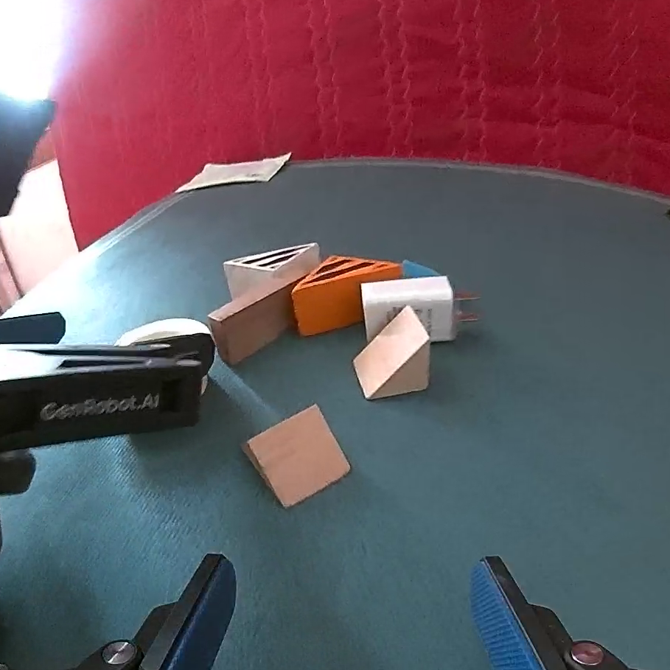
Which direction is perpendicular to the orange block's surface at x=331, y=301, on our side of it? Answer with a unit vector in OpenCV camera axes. (0.28, 0.50, -0.82)
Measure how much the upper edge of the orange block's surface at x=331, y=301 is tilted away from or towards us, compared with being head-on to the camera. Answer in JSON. {"direction": "towards", "degrees": 27}
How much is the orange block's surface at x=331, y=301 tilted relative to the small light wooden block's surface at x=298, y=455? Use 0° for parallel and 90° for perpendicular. 47°.
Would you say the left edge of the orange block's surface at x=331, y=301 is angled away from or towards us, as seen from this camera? Towards.
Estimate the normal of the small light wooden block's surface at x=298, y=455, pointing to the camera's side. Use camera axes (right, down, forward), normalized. (0.29, -0.29, -0.91)
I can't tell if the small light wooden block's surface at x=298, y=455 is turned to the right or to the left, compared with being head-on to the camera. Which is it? Right.
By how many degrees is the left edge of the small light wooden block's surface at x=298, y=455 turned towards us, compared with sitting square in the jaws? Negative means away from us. 18
